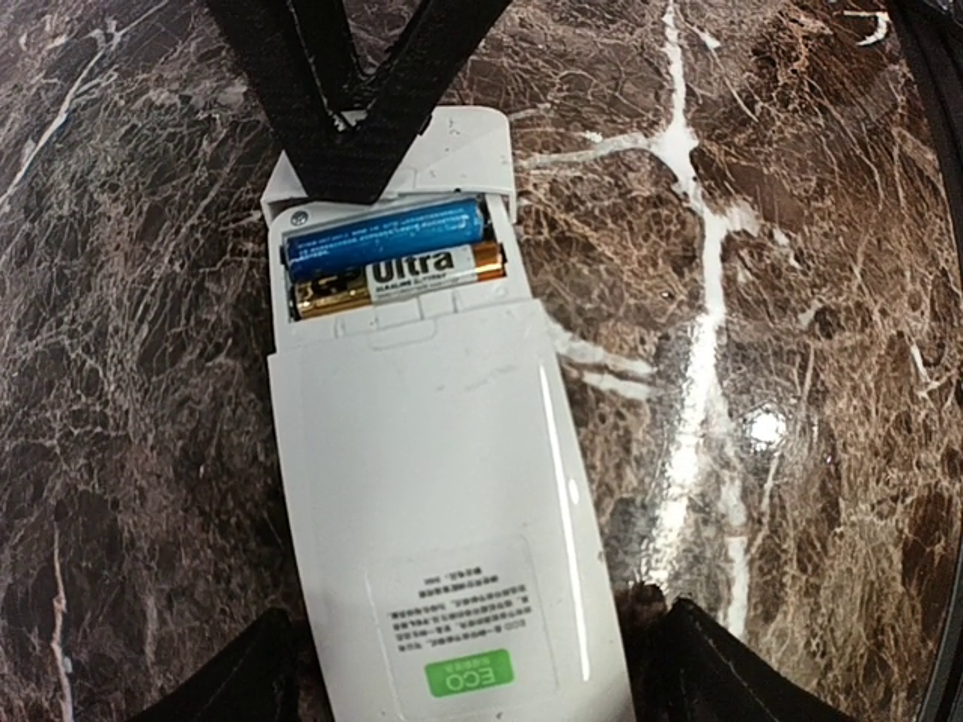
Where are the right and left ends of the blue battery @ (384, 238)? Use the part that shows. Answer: (483, 216) and (286, 264)
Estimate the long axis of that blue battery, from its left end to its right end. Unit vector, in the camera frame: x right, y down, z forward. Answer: (0.97, -0.22, 0.05)
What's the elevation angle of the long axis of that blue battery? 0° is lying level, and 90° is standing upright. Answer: 1 degree.
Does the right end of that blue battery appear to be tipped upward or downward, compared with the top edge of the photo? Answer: Up.
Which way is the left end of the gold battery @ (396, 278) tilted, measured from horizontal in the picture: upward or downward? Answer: Down.
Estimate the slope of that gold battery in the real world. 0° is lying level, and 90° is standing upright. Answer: 0 degrees.
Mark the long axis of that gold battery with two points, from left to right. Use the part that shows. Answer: (290, 303) and (503, 257)
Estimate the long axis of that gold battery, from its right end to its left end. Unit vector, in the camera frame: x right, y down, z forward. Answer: (-0.98, 0.20, -0.05)
